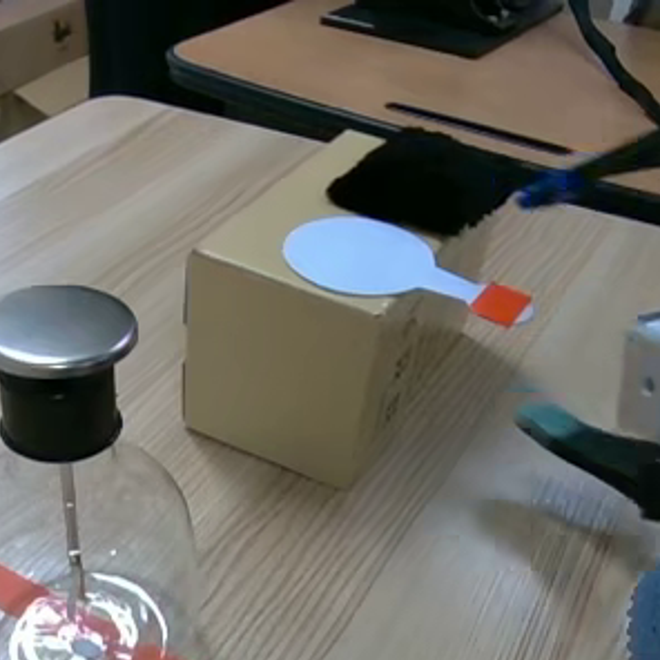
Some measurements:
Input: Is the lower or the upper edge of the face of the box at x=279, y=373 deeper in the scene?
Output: The lower edge.
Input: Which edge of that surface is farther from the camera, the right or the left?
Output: The left edge.
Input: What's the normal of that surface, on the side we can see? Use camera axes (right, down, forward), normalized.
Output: [-0.40, 0.45, -0.80]
